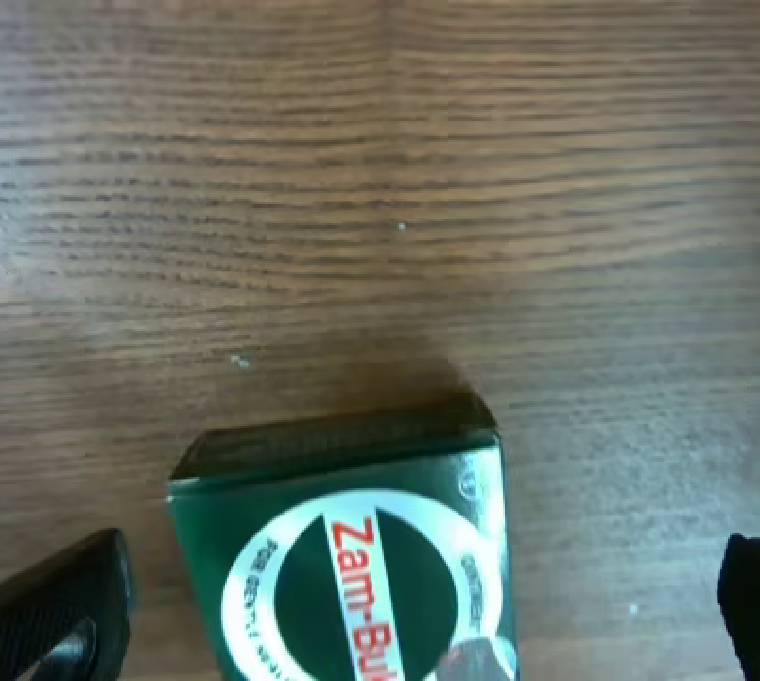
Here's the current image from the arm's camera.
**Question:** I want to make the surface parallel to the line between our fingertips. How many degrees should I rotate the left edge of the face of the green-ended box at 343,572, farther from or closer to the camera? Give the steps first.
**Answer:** Normal (right, down, forward): [0.03, 0.28, -0.96]
Line between the fingertips: [0.99, 0.01, -0.11]
Result: turn it 8° farther from the camera

